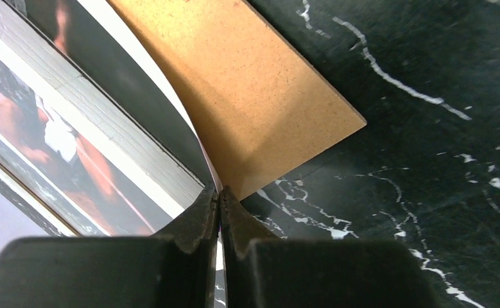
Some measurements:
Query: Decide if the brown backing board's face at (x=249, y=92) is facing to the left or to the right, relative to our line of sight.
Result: left
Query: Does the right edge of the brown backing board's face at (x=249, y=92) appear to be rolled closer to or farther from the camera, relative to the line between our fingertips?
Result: closer
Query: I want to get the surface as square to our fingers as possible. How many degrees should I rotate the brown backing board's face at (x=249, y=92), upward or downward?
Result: turn it down by 11°
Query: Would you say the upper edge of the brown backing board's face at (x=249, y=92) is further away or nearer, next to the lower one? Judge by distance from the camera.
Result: nearer
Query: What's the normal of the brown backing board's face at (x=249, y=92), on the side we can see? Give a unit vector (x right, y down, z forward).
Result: (-0.38, 0.56, -0.74)
